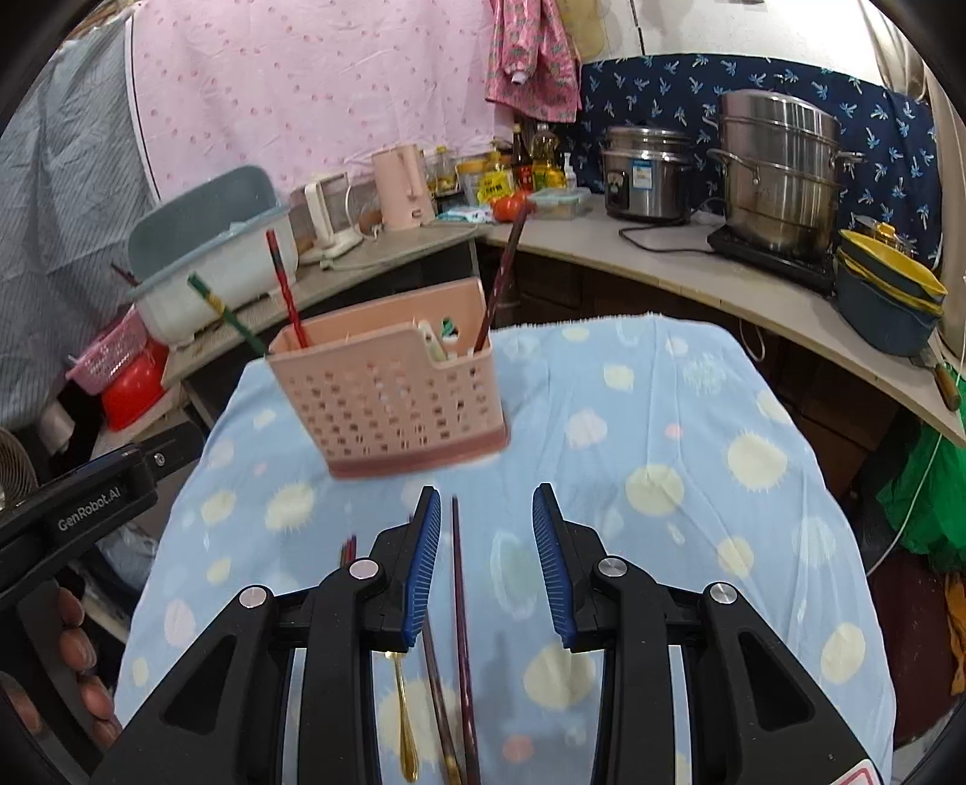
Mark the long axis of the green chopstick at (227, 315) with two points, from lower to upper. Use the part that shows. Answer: (267, 353) and (189, 275)
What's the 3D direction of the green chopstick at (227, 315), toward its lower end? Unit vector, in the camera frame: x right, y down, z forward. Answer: x=0.30, y=0.53, z=0.79
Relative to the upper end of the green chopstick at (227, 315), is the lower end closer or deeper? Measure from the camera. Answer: deeper
